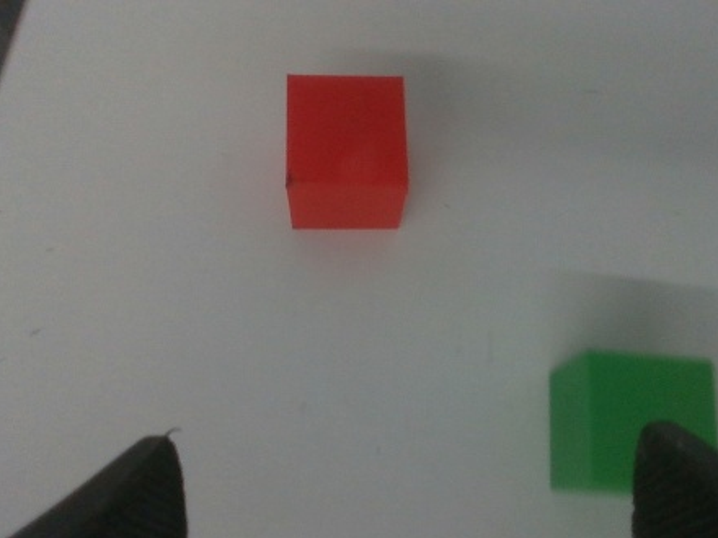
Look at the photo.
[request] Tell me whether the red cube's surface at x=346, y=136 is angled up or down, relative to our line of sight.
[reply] Up
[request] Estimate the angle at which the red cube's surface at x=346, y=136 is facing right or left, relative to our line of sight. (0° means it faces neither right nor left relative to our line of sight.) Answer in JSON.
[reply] {"direction": "right", "degrees": 2}
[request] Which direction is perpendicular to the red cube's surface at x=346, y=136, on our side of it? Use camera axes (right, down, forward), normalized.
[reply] (0.04, -0.31, -0.95)
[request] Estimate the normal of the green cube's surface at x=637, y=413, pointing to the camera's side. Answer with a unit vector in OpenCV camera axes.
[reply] (0.00, -0.31, -0.95)
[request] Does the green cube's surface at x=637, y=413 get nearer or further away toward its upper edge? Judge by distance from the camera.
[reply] Further away
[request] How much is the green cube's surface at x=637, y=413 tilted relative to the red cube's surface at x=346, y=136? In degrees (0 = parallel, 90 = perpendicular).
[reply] 2 degrees
